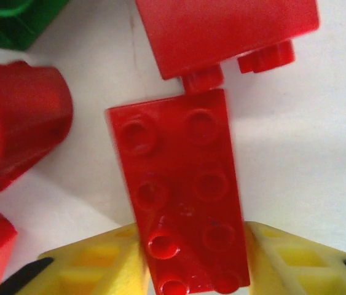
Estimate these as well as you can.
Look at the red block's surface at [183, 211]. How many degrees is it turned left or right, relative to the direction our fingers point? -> right by 4°
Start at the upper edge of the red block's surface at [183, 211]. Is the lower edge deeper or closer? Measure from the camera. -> deeper
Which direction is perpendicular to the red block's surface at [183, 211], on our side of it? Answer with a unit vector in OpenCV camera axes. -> (-0.03, 0.30, -0.95)
